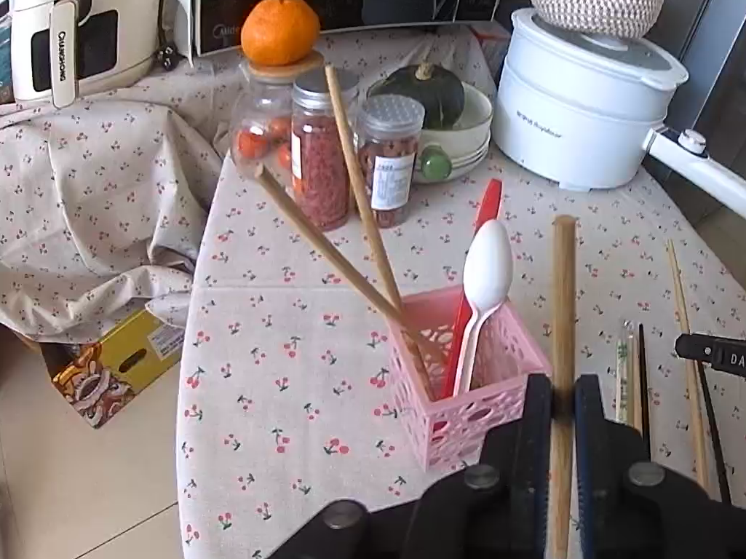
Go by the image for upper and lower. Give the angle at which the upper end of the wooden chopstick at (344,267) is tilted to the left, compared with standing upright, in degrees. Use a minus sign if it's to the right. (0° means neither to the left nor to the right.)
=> 33
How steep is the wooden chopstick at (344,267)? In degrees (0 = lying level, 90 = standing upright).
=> 57 degrees
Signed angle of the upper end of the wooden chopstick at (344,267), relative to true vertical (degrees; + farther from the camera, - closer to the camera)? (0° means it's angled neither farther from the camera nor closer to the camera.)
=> -2
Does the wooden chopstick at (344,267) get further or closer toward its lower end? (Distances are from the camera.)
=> further
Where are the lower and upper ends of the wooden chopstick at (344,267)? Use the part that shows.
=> (441,359) and (254,169)
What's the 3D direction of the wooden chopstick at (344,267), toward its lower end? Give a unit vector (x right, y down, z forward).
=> (0.54, 0.54, 0.64)
